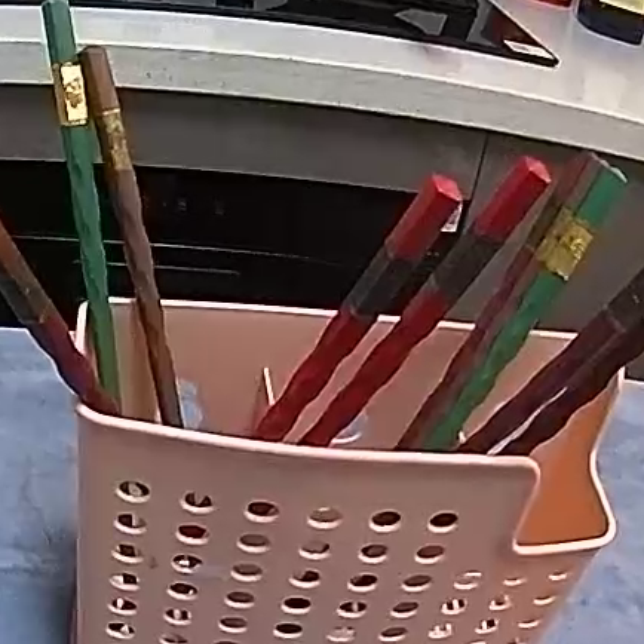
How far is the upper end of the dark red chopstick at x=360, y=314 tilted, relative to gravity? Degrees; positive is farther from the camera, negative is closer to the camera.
-1
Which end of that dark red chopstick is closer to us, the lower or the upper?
upper
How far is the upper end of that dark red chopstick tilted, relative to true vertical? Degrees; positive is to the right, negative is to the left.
21
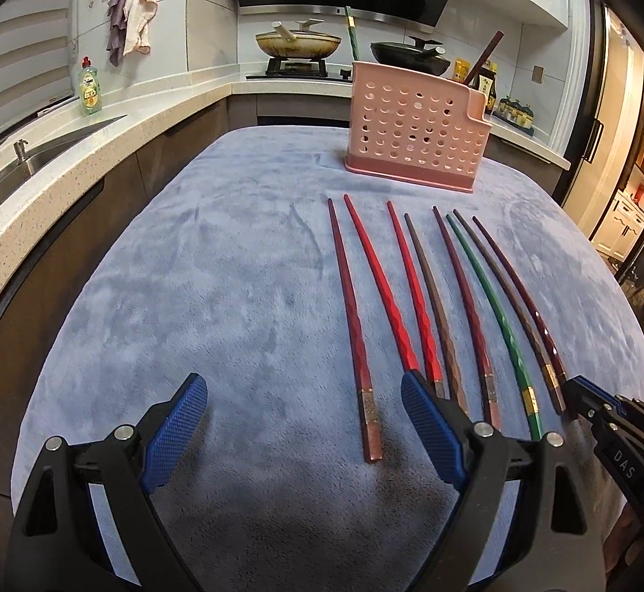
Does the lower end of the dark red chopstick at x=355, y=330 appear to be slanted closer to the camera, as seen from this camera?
yes
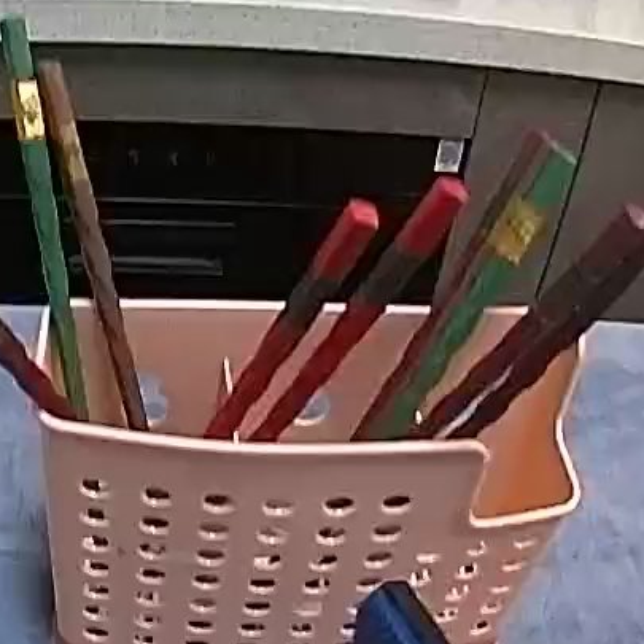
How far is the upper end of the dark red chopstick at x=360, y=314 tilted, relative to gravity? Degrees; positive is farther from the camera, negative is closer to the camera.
1
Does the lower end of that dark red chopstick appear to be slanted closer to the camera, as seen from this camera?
no
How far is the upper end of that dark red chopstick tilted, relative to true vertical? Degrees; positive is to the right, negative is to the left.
22
